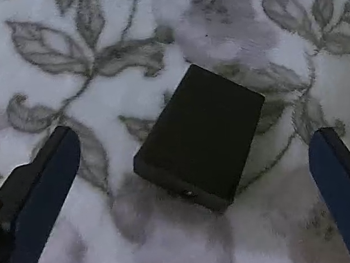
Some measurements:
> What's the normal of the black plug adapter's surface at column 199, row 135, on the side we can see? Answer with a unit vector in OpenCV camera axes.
(0.07, -0.35, -0.93)
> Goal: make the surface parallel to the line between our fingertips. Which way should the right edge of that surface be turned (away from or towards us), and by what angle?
turn it towards us by 5°
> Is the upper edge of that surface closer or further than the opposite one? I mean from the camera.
further
